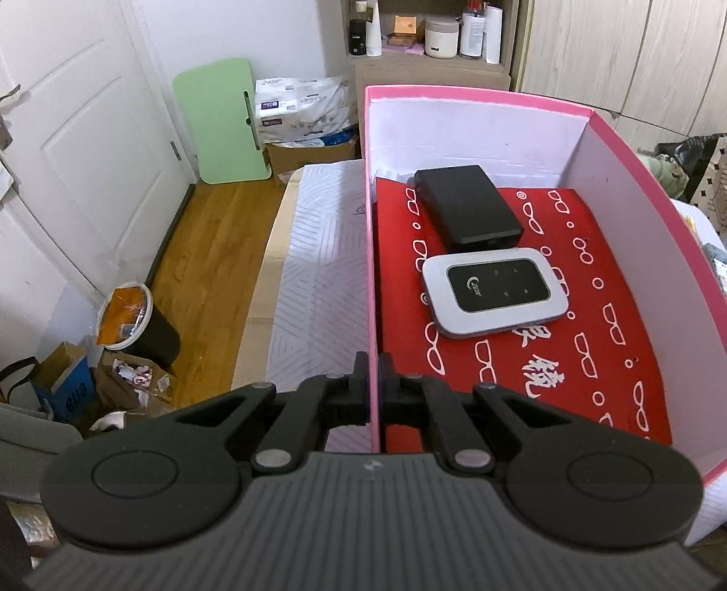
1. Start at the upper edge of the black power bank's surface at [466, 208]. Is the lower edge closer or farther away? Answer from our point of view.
Closer.
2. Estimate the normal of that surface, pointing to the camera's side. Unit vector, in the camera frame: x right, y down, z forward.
(-0.05, -0.53, -0.84)
